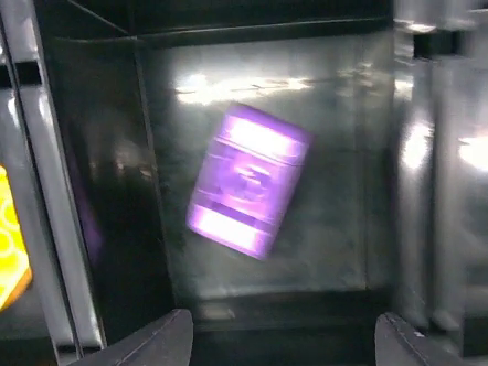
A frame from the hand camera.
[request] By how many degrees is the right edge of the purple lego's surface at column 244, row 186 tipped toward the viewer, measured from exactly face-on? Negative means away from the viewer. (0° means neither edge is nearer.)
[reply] 7
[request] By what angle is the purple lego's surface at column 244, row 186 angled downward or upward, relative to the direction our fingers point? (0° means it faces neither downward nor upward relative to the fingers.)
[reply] 40 deg upward.
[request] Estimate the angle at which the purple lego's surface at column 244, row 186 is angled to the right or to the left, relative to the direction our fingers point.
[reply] 1 deg to the left.
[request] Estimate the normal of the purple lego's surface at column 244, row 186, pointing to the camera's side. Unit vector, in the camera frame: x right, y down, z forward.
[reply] (-0.13, -0.01, -0.99)
